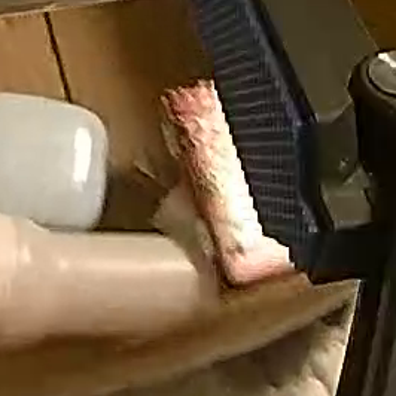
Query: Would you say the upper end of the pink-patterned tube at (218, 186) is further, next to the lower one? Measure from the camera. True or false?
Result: True
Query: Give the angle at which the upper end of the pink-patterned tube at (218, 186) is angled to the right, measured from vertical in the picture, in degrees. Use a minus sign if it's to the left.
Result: -21
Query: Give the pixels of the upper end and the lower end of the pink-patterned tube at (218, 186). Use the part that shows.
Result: (179, 85) and (256, 286)
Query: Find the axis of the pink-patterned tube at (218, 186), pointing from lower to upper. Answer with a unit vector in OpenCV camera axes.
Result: [-0.34, -0.92, 0.20]
